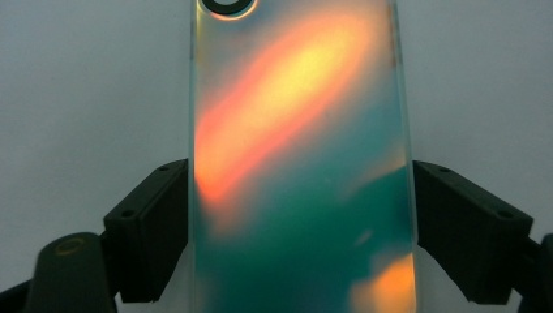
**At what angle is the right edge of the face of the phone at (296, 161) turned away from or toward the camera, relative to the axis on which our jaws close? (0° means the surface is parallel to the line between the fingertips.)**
away by 2°

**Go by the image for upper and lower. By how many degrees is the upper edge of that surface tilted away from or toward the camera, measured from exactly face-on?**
away by 7°

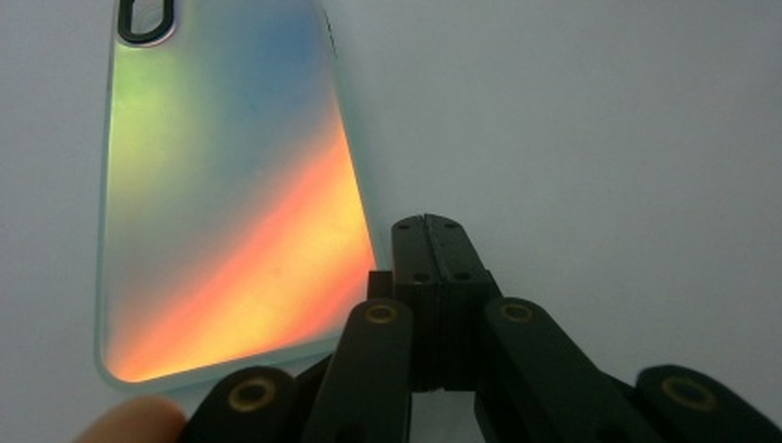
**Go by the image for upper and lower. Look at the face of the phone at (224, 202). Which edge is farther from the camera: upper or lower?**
upper

